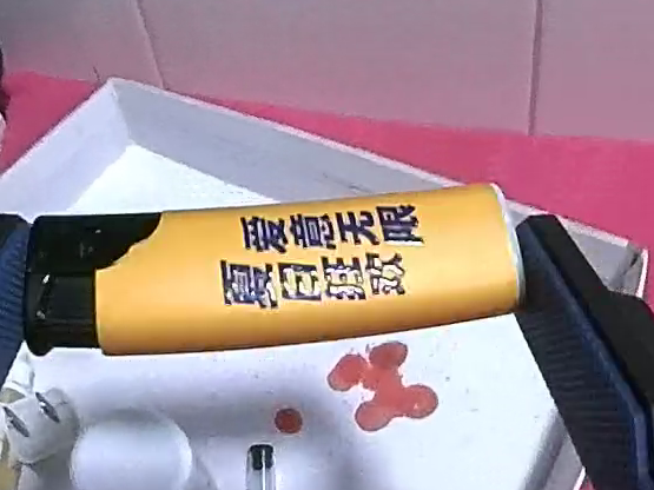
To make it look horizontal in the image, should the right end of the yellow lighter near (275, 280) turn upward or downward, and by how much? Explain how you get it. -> Ends: right (517, 239); left (30, 302)
Result: Turn it 7 degrees downward
